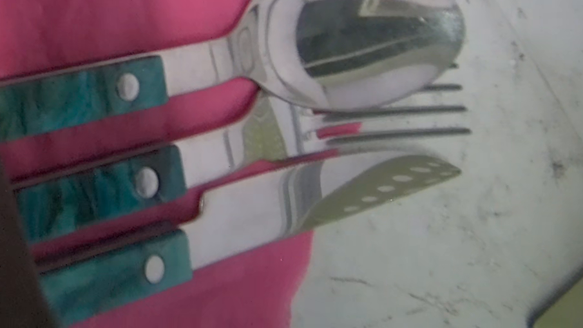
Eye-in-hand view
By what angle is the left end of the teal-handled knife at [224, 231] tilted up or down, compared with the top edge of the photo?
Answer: down by 23°
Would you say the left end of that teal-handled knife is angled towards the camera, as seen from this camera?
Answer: yep
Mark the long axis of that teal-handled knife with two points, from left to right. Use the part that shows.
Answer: [46, 305] and [434, 143]
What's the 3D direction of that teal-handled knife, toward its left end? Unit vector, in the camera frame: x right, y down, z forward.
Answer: x=-0.61, y=0.31, z=-0.72
